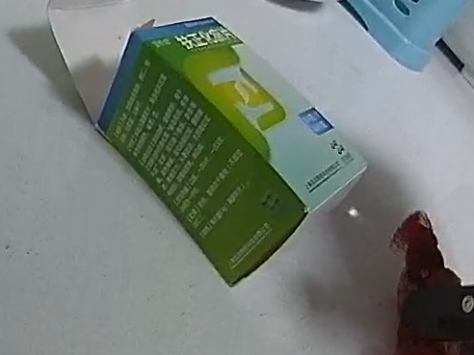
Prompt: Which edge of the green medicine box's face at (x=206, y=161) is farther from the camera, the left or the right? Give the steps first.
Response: Normal (right, down, forward): x=-0.58, y=0.34, z=-0.74
Result: Left.

